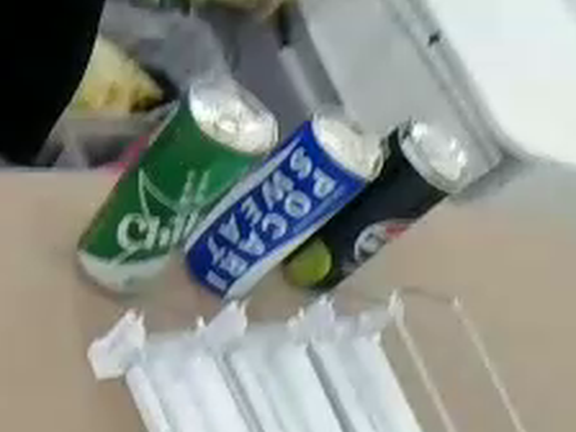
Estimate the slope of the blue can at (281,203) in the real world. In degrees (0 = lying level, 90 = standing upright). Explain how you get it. Ends: left (198,283); right (367,126)
Axis, right to left (right, down, forward): x=-0.62, y=0.58, z=0.53
Up: x=0.61, y=-0.57, z=-0.56
Result: 88°
